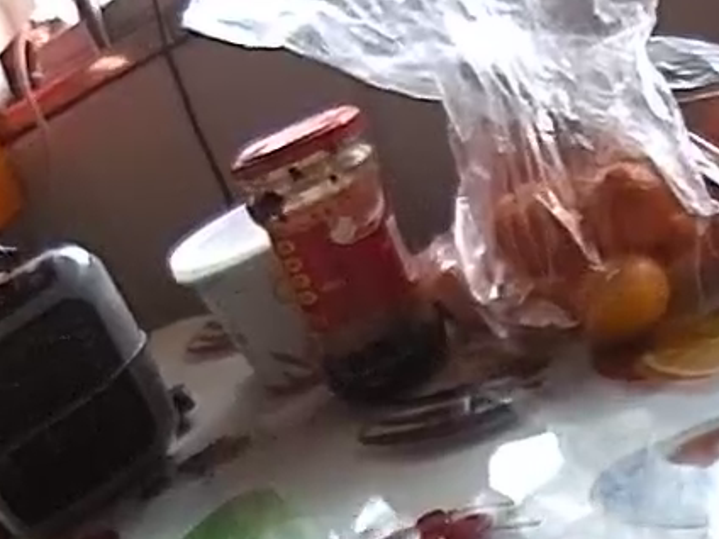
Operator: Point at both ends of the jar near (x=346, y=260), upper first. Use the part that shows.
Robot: (x=292, y=124) and (x=403, y=396)
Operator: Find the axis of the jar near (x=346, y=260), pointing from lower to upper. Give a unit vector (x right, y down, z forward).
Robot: [-0.38, -0.89, -0.26]
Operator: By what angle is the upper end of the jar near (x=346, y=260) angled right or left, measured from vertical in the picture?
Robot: left by 22°
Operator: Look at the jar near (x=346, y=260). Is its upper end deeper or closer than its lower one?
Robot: closer
